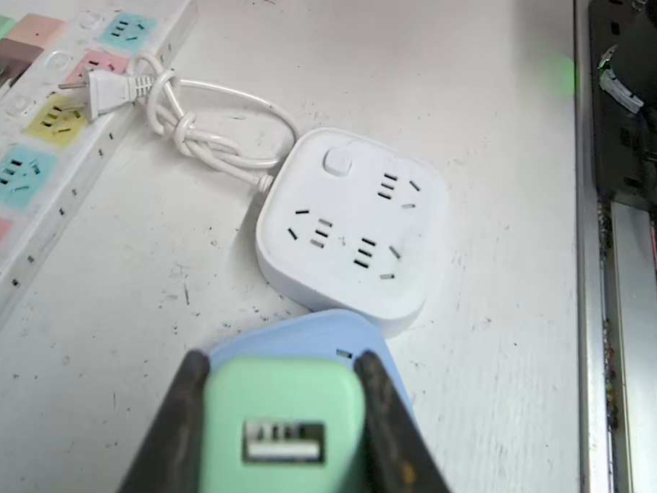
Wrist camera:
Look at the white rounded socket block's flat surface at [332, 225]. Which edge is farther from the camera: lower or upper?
the upper edge
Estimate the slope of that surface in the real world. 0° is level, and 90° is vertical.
1°
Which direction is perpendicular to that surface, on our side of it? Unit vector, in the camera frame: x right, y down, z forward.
[0.08, -0.41, -0.91]
